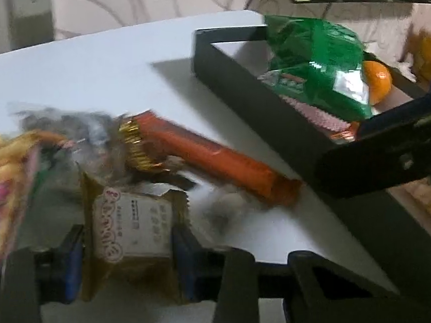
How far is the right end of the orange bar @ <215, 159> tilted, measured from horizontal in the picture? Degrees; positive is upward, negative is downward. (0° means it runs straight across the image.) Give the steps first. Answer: Ends: right <296, 199>; left <133, 119>
Result: -26
